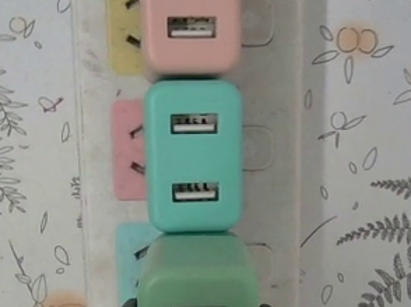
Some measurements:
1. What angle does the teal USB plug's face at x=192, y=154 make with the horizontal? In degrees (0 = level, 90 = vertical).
2°
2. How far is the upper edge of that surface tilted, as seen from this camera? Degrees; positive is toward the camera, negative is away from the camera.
2
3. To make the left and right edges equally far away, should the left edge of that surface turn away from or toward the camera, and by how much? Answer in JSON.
{"turn": "away", "degrees": 2}
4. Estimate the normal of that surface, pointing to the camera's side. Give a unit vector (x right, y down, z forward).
(0.05, 0.03, -1.00)
